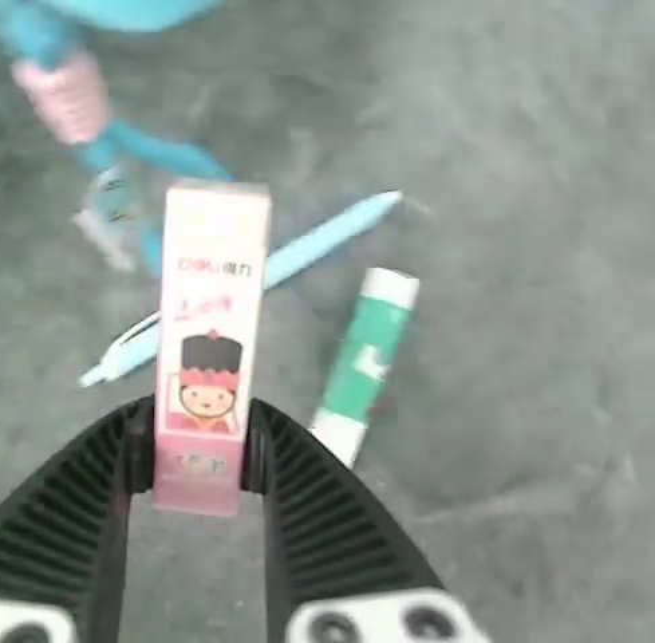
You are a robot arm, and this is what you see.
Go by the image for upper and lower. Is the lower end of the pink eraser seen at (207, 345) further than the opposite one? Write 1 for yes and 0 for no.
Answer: 1
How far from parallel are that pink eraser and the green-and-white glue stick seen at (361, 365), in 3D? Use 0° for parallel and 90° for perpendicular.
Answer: 28°.
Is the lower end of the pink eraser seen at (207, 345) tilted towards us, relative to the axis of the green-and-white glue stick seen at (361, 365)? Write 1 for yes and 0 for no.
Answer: 0
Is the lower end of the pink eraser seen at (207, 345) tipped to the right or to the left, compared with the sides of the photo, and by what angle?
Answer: Left by 5°.
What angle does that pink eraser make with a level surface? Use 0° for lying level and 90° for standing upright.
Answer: 21°.
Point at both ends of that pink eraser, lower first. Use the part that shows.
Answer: (193, 513) and (221, 182)
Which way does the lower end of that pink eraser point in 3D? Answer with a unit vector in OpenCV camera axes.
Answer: x=-0.15, y=0.91, z=0.37
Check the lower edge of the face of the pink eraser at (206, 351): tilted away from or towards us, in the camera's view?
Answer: Away.
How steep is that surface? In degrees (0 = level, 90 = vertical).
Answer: 22°.
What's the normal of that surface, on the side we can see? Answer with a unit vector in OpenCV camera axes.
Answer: x=0.11, y=0.39, z=-0.91
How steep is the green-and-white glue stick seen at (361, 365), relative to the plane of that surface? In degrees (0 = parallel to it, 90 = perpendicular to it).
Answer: 24°.
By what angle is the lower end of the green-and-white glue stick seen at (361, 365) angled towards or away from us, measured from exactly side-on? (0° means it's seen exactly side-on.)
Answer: Towards by 1°.
